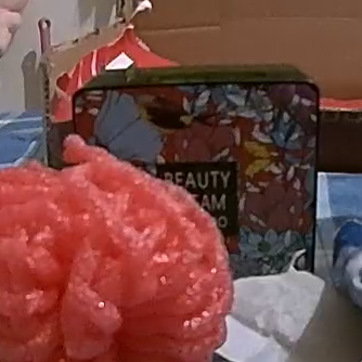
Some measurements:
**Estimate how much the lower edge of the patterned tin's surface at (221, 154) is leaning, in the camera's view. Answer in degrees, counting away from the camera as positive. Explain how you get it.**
Normal (right, down, forward): x=-0.06, y=0.28, z=-0.96
Result: 14

